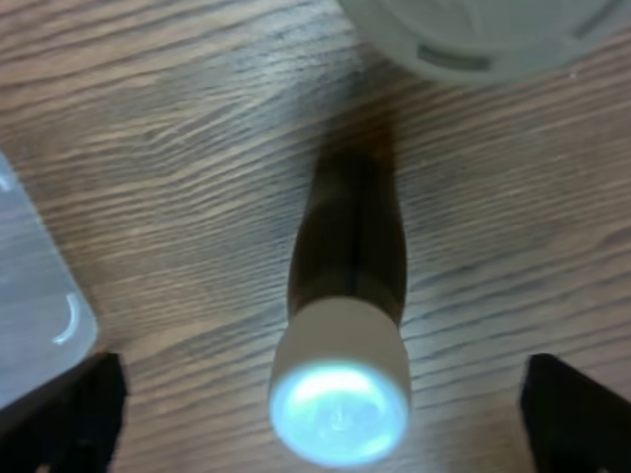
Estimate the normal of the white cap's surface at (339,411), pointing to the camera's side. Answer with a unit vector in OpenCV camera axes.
[-0.08, 0.42, -0.90]
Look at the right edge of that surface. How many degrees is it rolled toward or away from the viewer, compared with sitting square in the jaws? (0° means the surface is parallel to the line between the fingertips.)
toward by 4°
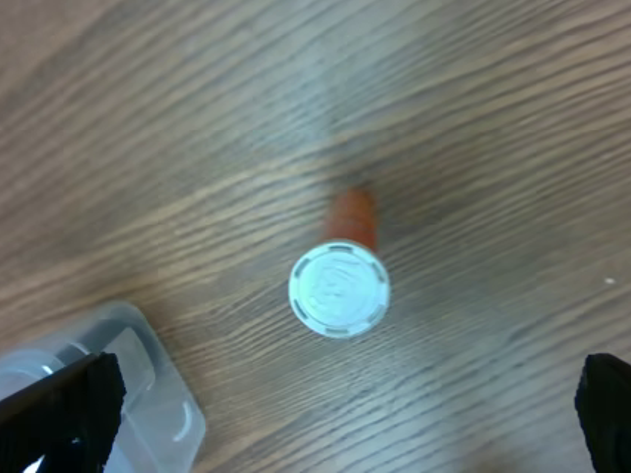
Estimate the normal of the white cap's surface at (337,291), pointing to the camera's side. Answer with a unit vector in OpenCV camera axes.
[-0.07, 0.31, -0.95]
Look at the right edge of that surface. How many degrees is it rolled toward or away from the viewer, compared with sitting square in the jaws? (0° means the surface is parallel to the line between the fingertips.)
toward by 1°
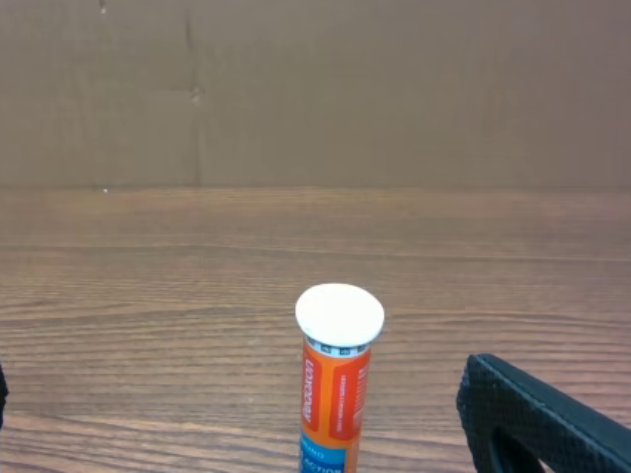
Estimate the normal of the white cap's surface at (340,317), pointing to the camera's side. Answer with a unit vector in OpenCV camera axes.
[0.03, -0.82, -0.57]
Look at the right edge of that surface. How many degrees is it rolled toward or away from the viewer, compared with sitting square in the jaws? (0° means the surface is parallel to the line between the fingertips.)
toward by 4°
